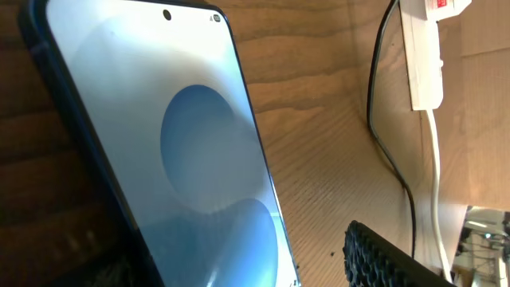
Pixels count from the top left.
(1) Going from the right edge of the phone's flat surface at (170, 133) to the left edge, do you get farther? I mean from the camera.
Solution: No
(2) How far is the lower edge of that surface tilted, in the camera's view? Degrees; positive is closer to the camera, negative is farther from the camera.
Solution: 4
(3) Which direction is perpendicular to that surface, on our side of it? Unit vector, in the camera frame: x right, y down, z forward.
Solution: [0.72, -0.03, -0.69]
